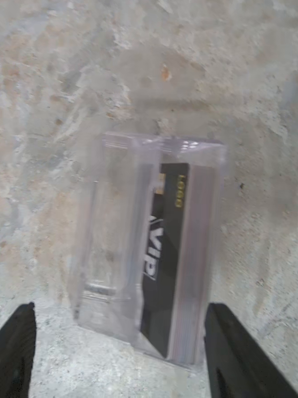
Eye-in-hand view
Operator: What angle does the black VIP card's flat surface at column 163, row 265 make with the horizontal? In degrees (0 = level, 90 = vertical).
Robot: 54 degrees.
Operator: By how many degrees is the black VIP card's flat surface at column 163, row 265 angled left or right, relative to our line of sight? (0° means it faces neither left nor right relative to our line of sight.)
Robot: 52 degrees left.
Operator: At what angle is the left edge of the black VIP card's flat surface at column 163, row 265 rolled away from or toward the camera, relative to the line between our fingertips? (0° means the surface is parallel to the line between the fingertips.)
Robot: 60 degrees away.
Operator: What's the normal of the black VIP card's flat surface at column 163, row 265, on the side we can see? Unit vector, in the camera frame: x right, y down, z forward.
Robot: [-0.81, -0.12, -0.57]
